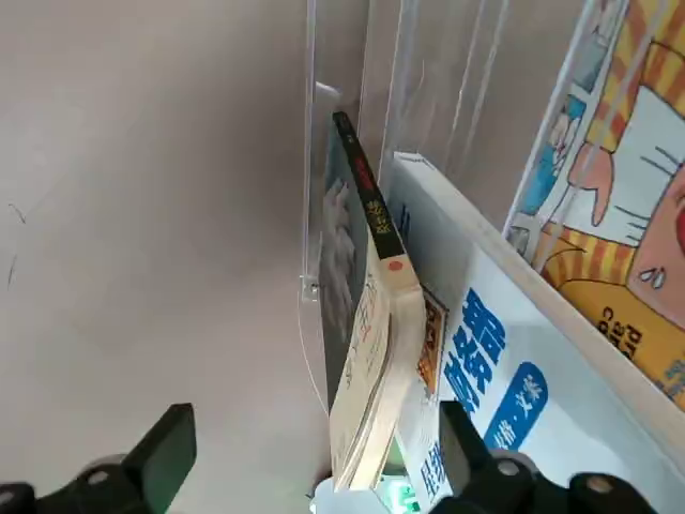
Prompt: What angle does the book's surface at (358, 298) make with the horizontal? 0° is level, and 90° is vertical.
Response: 81°

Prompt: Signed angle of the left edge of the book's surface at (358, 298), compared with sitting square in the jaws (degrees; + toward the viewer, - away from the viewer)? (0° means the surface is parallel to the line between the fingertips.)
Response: -78

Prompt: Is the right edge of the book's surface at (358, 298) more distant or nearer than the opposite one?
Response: Nearer

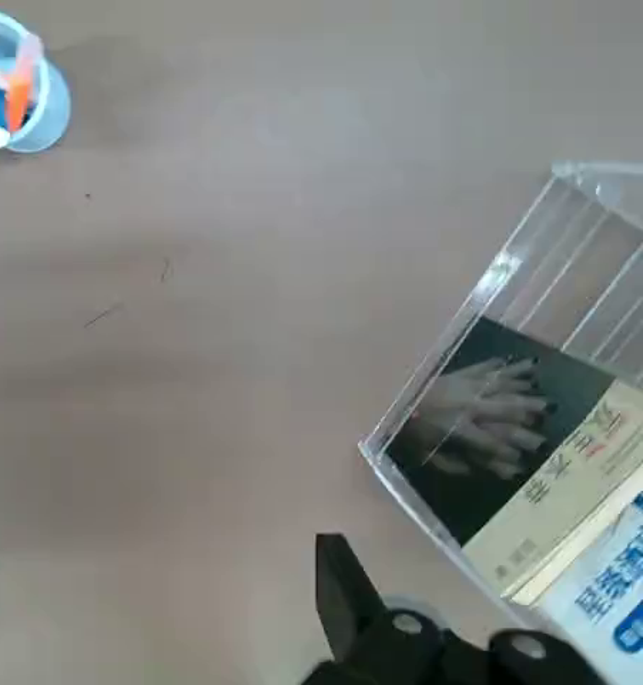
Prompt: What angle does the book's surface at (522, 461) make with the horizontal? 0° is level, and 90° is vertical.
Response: 80°

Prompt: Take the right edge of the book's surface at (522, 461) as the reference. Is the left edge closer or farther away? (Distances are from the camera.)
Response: Farther away

